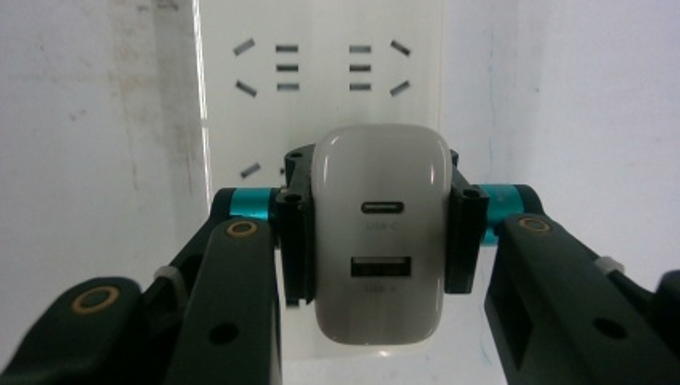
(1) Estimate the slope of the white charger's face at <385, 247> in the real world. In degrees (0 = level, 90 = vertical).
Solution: 6 deg
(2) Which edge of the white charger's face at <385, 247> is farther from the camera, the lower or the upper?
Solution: The lower edge
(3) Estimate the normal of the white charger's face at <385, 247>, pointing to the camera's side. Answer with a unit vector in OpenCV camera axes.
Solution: [-0.01, 0.19, -0.98]
